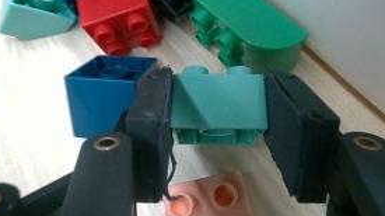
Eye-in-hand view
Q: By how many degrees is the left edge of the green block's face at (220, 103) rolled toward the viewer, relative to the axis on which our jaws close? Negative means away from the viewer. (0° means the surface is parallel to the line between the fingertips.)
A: 1
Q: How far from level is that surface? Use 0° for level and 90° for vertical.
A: 10 degrees
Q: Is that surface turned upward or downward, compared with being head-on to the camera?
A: up
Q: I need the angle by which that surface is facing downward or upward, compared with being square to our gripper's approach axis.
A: 35 degrees up
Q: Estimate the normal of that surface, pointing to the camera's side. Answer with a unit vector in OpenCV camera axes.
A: [0.03, -0.19, -0.98]
